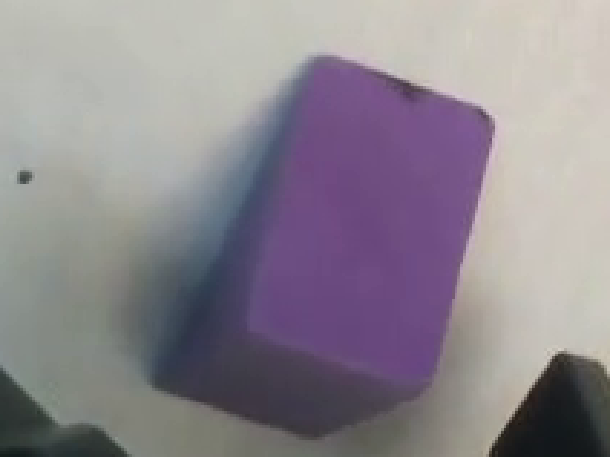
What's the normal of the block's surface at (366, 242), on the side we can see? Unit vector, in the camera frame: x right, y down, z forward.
x=0.34, y=-0.29, z=-0.90
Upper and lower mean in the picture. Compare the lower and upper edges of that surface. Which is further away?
the upper edge
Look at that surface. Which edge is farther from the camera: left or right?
the right edge
